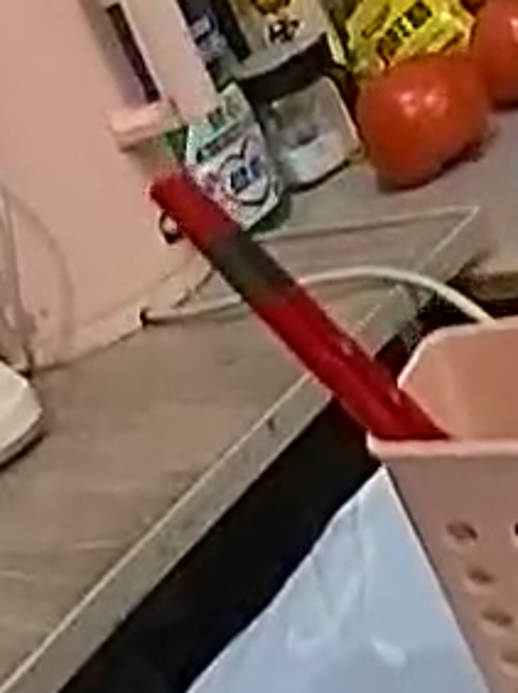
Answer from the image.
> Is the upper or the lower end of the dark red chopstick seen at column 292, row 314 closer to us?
Upper
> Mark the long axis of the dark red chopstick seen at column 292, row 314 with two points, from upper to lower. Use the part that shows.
column 159, row 172 and column 428, row 454
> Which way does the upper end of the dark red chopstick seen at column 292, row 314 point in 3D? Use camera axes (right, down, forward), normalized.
(-0.69, -0.69, -0.23)
